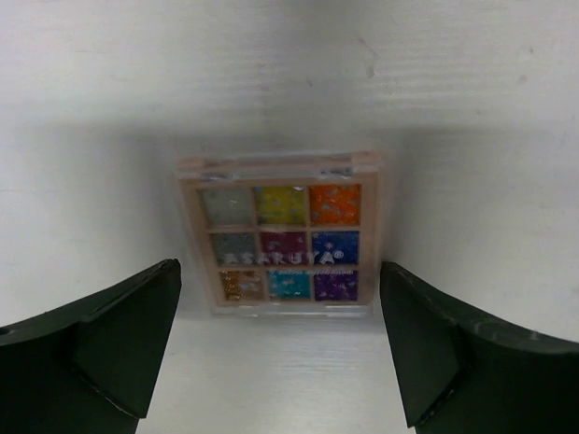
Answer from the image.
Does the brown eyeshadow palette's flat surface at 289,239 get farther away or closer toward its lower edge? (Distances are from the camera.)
farther away
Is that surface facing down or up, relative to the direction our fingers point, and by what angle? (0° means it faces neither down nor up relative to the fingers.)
16 degrees up
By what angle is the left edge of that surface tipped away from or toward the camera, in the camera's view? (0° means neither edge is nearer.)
6 degrees away
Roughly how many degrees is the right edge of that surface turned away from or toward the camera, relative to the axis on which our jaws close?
4 degrees toward
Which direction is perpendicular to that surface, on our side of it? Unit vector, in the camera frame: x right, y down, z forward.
(-0.09, 0.54, -0.83)
